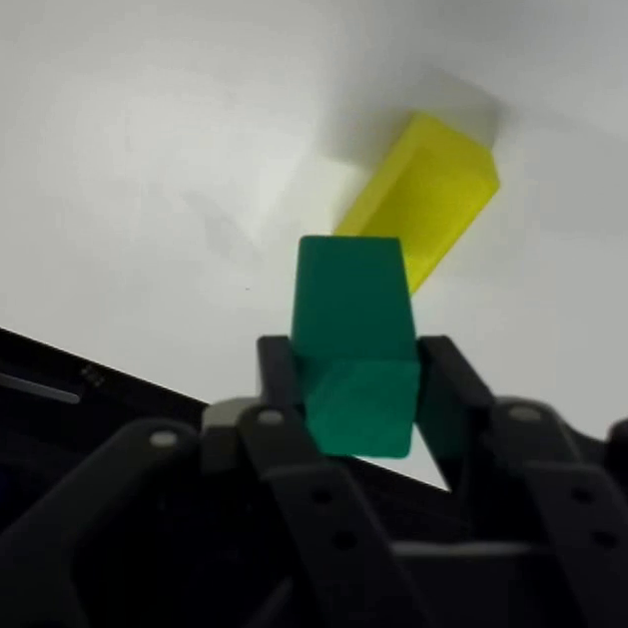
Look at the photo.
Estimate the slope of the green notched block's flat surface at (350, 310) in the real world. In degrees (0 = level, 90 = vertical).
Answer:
89°
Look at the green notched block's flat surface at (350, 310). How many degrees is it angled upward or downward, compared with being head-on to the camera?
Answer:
56° upward
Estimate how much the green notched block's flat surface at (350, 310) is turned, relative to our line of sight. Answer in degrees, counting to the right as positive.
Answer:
5
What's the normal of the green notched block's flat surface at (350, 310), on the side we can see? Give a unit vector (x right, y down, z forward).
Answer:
[0.02, -0.82, -0.57]
